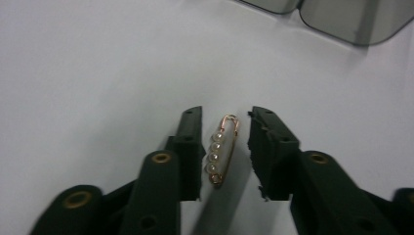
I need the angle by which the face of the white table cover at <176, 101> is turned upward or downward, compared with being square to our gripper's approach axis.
Up by 41 degrees
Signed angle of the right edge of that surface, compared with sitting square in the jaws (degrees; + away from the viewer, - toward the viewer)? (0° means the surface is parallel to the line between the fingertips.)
2
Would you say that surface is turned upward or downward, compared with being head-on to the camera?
Up
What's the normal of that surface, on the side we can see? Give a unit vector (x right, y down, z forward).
x=0.04, y=-0.39, z=-0.92
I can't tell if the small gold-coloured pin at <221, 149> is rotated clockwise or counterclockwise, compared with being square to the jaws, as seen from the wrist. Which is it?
CW
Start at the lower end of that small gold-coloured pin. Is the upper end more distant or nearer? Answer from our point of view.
More distant
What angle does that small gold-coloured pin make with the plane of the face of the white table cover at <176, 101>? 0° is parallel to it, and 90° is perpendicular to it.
1 degree
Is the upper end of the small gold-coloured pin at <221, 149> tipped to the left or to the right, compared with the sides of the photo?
Right
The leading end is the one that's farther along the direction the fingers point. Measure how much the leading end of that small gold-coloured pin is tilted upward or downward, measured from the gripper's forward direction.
Up by 48 degrees
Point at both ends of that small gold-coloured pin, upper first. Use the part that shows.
<231, 114> and <211, 185>
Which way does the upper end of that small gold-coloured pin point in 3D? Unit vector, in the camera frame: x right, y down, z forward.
x=0.29, y=-0.87, z=0.40
